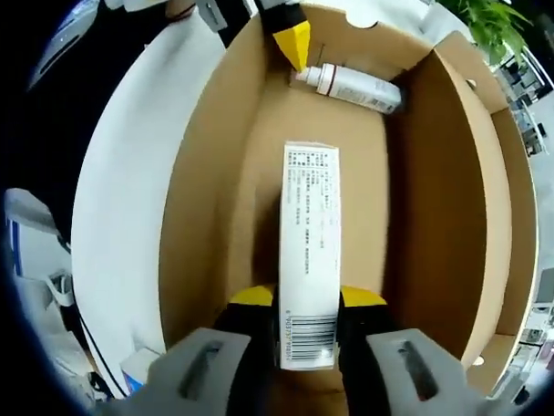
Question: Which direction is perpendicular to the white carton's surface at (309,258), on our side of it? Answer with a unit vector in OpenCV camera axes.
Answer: (0.01, -0.18, -0.98)

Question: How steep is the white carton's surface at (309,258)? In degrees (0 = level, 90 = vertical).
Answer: 1°

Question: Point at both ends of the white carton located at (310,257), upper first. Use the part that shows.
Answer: (310,142) and (307,370)

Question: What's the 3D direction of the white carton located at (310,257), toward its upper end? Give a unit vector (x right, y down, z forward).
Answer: (0.03, -0.98, 0.18)

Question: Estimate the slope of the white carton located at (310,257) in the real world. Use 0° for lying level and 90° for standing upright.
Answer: 1°

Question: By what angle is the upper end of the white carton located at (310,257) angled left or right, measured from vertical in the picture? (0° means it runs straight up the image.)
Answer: 1° right

